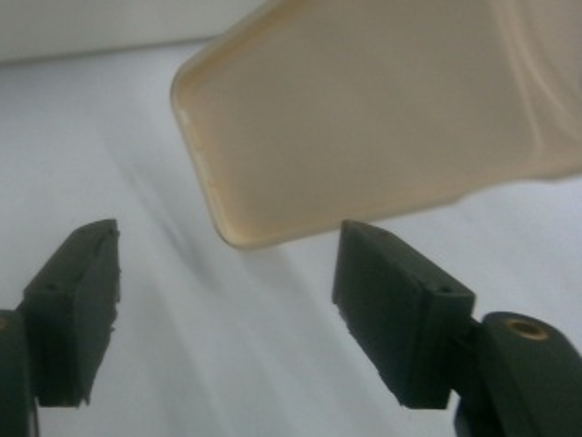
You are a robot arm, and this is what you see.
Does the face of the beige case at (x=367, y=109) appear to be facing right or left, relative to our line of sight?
Left
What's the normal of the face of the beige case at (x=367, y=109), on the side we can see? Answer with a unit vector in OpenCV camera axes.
[-0.40, 0.11, -0.91]
